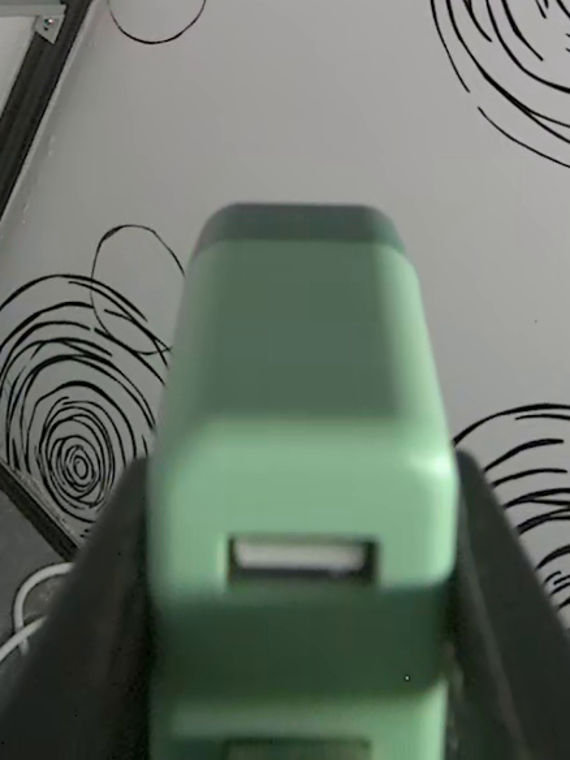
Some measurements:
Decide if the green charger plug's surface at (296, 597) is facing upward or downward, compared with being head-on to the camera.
Down

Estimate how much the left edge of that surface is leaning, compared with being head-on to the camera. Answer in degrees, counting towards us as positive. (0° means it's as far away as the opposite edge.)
-2

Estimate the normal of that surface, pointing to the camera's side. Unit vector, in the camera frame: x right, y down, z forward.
x=-0.04, y=0.51, z=-0.86

